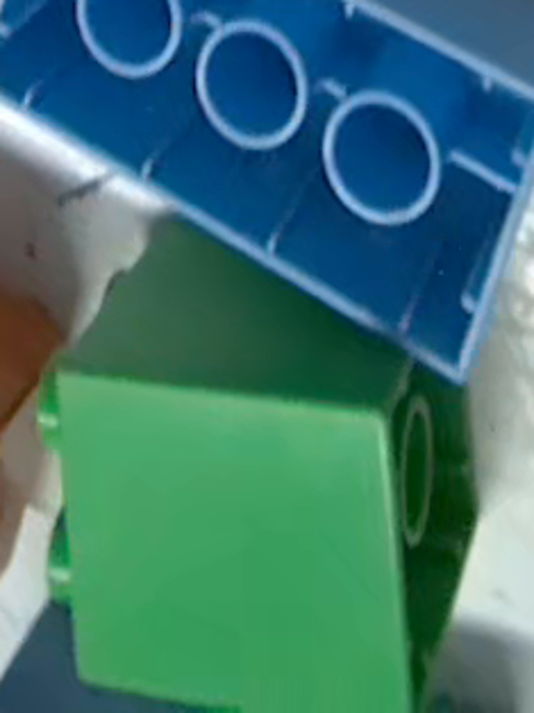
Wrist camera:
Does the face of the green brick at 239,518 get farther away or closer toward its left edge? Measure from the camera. farther away
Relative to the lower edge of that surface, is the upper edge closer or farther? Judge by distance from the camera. closer
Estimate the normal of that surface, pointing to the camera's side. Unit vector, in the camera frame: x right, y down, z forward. (-0.33, 0.50, -0.80)
